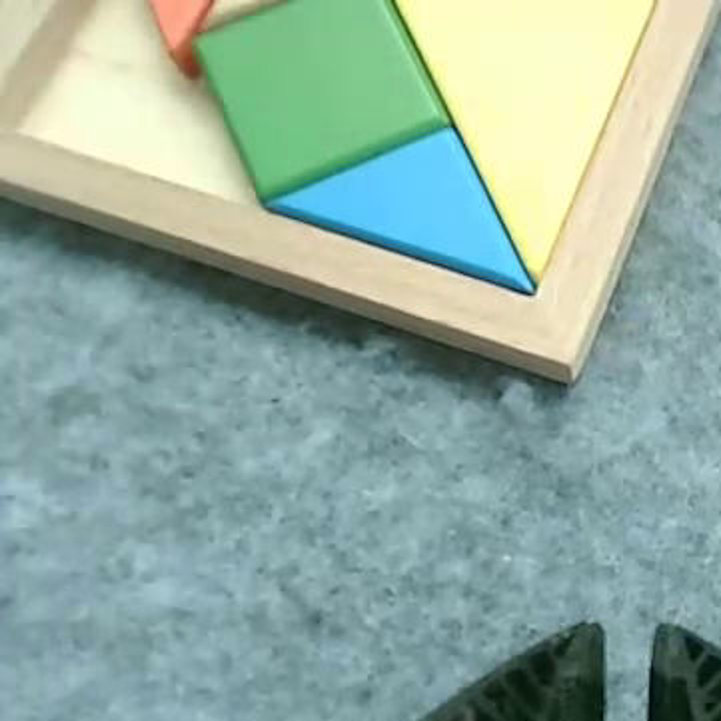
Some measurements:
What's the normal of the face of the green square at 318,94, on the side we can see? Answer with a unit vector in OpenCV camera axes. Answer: [-0.28, -0.34, -0.90]
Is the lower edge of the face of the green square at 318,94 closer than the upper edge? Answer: yes
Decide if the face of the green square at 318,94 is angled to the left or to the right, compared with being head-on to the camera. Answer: to the left
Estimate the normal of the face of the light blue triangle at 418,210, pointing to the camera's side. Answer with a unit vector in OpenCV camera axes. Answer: [-0.28, -0.35, -0.89]
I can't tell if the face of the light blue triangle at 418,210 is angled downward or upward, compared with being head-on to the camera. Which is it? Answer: upward
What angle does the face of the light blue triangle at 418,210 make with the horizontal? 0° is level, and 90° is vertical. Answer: 1°
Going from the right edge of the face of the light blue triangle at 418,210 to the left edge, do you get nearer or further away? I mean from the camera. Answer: further away
